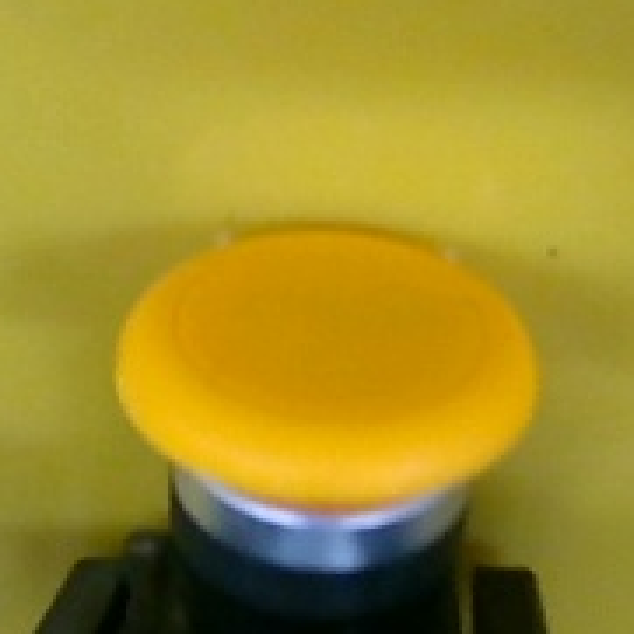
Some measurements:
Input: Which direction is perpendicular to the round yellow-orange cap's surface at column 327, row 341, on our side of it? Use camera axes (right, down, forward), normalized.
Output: (0.03, -0.74, -0.67)
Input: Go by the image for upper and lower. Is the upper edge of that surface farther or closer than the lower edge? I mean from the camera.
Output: farther
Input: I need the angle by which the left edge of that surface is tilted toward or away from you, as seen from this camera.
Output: toward me by 3°
